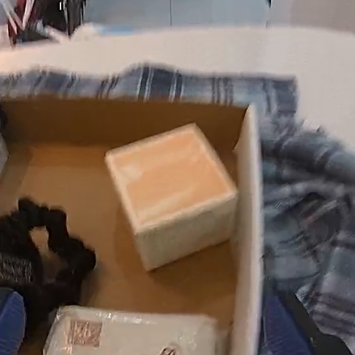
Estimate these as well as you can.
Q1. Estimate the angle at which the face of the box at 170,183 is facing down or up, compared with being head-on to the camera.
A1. Up by 35°.

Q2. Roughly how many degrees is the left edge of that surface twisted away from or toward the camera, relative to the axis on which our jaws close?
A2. Away from the camera by 7°.

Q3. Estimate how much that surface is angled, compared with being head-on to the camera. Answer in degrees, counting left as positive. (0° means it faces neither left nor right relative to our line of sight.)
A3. 4

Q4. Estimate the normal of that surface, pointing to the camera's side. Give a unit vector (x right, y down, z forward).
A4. [-0.04, -0.59, -0.81]

